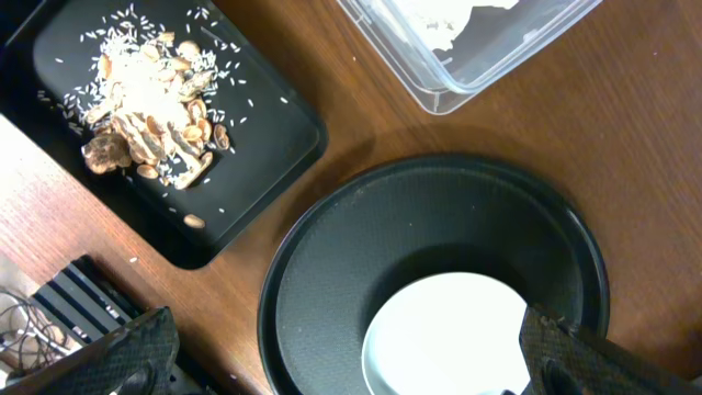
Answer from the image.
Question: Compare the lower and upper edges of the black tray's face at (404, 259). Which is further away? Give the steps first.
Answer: Normal (right, down, forward): x=0.04, y=0.21, z=-0.98
Result: Lower.

